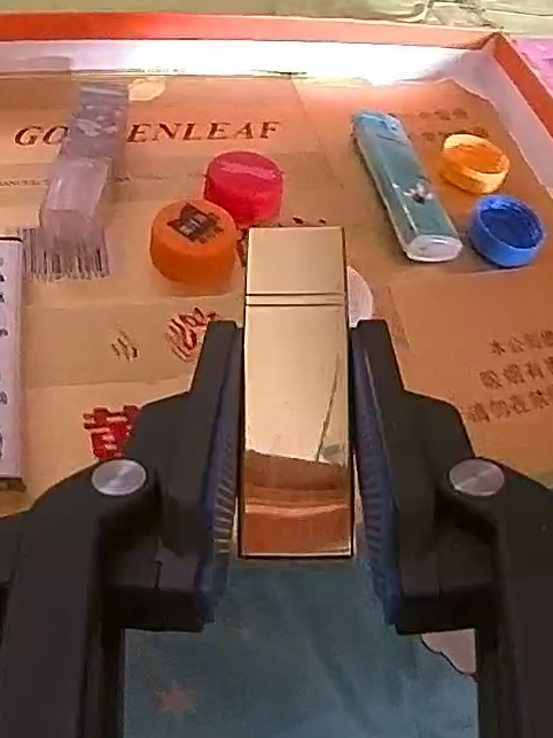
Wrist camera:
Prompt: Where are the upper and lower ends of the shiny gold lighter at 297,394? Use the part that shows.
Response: 289,228 and 305,558

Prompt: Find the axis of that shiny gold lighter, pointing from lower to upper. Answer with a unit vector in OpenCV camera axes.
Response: x=-0.03, y=-0.95, z=0.32

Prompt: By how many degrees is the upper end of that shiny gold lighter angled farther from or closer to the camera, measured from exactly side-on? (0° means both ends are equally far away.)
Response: Farther from the camera by 18 degrees

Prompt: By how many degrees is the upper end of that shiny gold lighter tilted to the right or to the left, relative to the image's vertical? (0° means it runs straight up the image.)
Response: To the left by 3 degrees

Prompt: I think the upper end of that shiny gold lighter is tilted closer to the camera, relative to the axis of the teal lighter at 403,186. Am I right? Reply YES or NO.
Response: YES

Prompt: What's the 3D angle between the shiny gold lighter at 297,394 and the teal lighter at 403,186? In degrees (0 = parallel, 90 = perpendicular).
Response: 16 degrees

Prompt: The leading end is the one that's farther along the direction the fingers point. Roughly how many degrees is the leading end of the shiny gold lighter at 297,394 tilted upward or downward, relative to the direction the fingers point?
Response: Upward by 39 degrees

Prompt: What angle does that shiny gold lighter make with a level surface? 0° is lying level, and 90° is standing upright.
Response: 12 degrees

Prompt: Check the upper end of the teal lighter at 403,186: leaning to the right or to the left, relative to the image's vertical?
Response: To the left

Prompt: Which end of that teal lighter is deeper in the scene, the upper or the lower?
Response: The upper end

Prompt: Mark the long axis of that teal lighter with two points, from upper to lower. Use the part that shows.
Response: 366,108 and 439,265

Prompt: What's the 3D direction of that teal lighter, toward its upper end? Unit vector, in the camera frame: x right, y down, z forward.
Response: x=-0.19, y=-0.83, z=0.53

